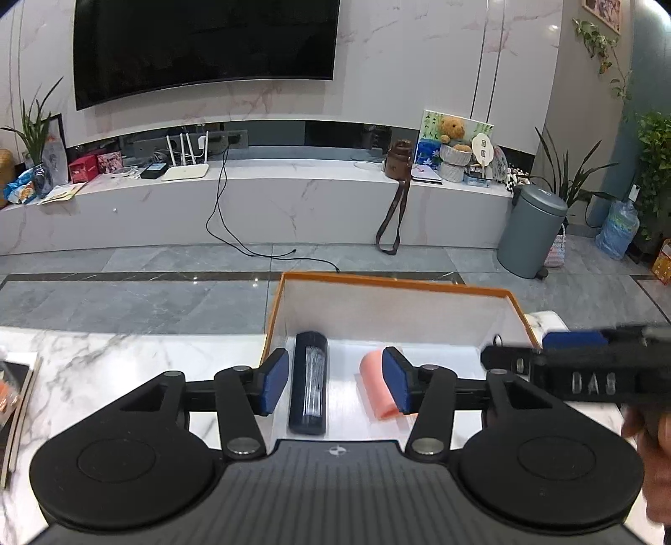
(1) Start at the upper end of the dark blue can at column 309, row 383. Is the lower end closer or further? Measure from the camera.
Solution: closer
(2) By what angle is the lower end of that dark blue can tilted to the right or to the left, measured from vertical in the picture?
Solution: left by 4°
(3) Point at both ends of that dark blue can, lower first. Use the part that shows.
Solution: column 305, row 435 and column 313, row 331
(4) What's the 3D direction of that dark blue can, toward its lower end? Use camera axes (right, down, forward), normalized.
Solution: [-0.02, 0.62, -0.79]
